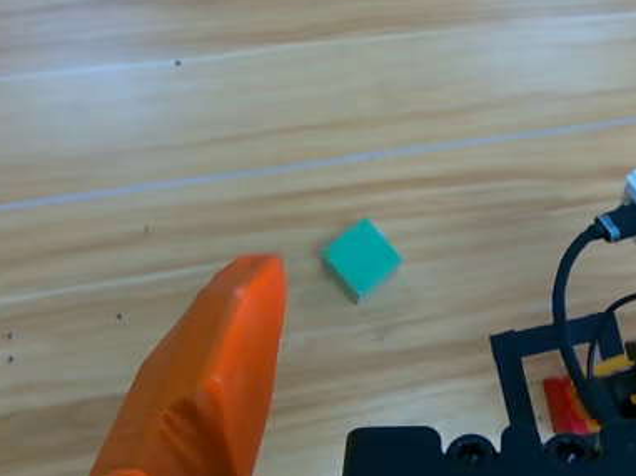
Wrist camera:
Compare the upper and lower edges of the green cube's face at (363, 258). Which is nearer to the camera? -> the lower edge
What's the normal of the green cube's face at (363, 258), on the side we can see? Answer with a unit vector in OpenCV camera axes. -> [-0.02, -0.26, -0.97]
